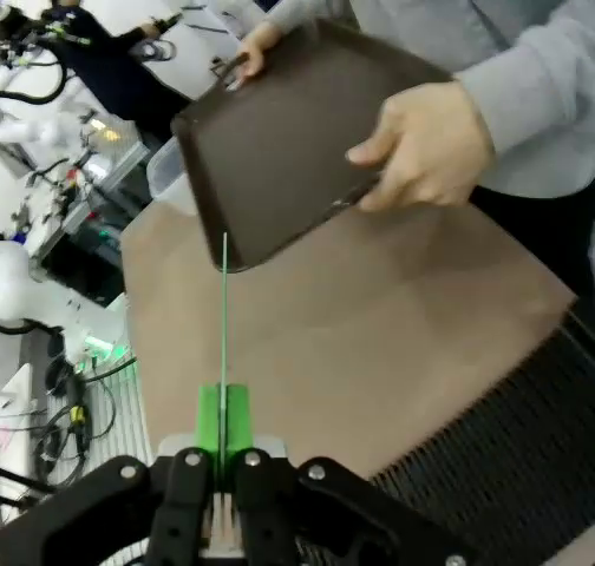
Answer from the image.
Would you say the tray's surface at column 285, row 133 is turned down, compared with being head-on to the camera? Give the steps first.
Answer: Normal (right, down, forward): [-0.49, -0.50, -0.72]
Result: No
